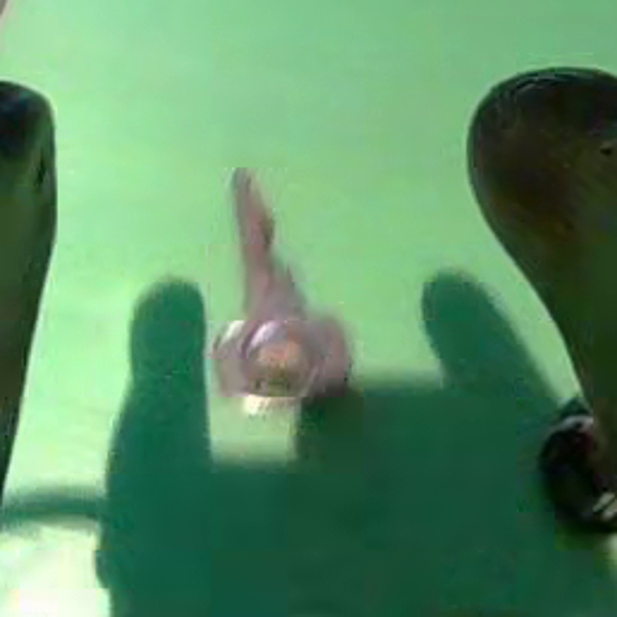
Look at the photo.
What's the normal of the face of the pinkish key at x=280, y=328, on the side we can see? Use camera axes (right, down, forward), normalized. [0.09, -0.35, -0.93]
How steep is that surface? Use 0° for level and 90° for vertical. 1°
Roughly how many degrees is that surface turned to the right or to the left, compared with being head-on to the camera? to the right by 4°
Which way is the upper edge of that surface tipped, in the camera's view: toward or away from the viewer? away from the viewer
